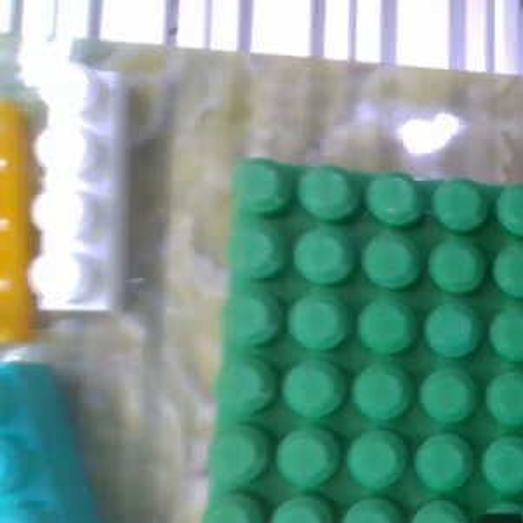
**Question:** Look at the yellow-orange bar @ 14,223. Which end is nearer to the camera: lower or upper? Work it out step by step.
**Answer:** Ends: upper 14,102; lower 16,341
Axis, lower to upper (right, down, forward): [-0.04, -0.98, 0.21]
Result: The lower end.

